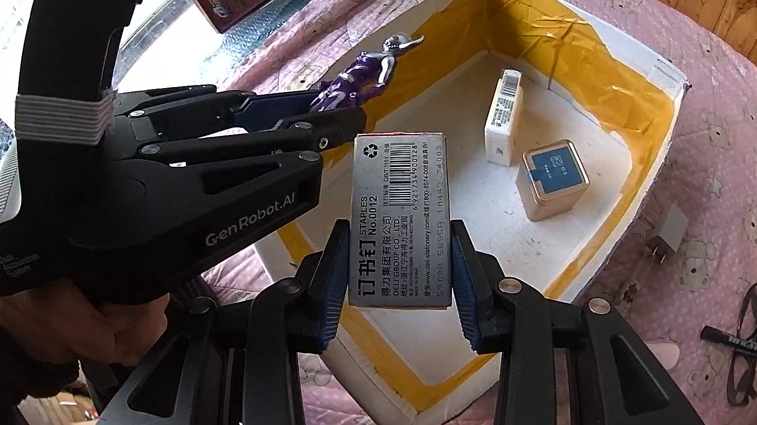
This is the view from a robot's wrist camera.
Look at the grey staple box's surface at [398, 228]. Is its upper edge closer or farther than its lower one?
Farther
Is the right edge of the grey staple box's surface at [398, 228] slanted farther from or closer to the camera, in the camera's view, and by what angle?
6 deg closer to the camera
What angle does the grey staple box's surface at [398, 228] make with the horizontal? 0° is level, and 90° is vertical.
8 deg
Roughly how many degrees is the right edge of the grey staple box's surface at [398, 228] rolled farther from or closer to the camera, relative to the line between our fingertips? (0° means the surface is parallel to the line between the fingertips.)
6 deg closer to the camera
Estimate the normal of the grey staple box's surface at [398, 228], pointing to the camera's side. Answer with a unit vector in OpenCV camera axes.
x=-0.17, y=-0.23, z=-0.96
